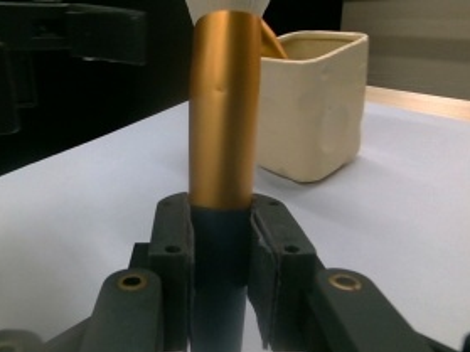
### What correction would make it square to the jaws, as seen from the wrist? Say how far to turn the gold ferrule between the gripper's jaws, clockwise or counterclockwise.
Turn it 1° CCW.

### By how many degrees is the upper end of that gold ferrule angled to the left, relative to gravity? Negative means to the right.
-11

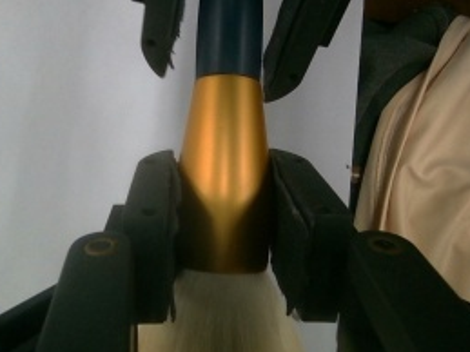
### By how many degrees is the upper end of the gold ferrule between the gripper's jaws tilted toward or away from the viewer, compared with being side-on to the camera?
5° away.

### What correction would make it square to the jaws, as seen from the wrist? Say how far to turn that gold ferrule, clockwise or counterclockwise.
Turn it 2° CCW.

